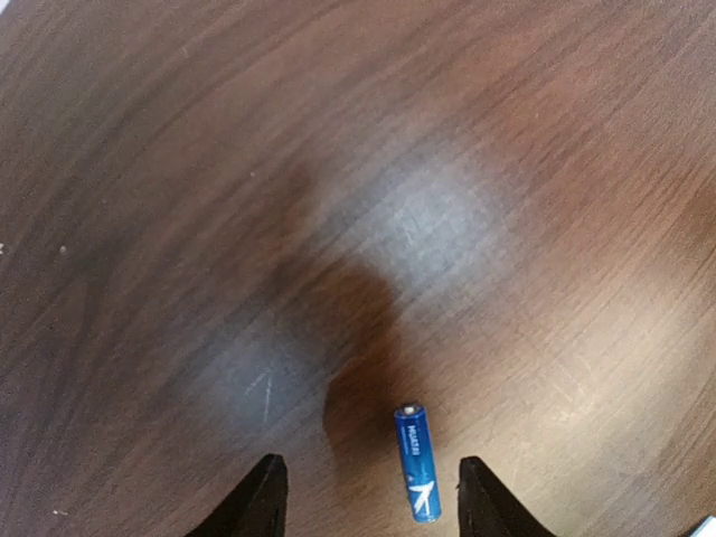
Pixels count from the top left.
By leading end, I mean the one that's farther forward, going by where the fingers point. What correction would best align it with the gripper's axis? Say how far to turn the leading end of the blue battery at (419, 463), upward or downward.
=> Turn it downward by 64 degrees.
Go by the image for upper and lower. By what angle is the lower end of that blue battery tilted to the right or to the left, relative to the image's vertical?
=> To the right by 9 degrees.
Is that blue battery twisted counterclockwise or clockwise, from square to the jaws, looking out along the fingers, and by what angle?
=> Counterclockwise by 11 degrees.
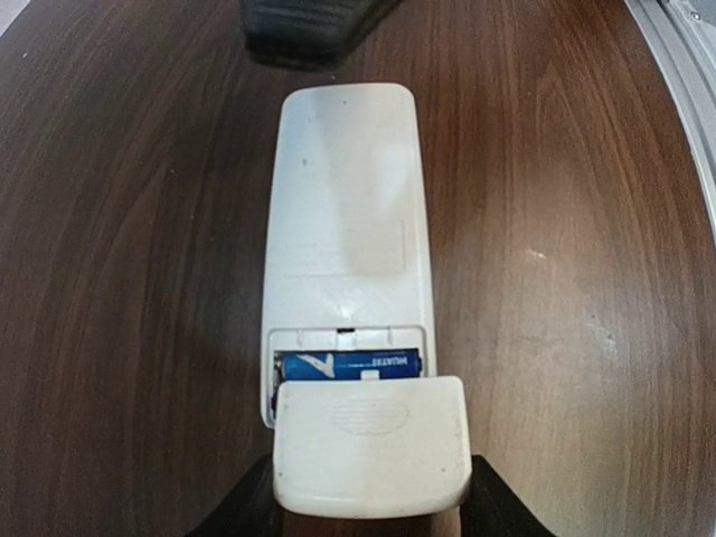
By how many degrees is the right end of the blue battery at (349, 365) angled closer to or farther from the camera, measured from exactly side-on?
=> Closer to the camera by 7 degrees.
